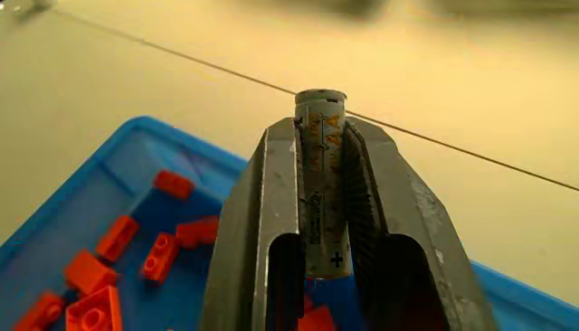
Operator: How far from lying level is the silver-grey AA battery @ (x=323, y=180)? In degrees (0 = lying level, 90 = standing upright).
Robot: 27°
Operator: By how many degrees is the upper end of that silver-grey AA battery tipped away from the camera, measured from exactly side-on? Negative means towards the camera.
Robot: 3
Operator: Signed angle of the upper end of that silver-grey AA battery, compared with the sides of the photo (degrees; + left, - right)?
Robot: 4
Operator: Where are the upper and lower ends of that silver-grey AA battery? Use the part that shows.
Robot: (x=317, y=89) and (x=330, y=279)
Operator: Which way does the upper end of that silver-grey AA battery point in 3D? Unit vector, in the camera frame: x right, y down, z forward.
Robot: [-0.04, -1.00, 0.09]
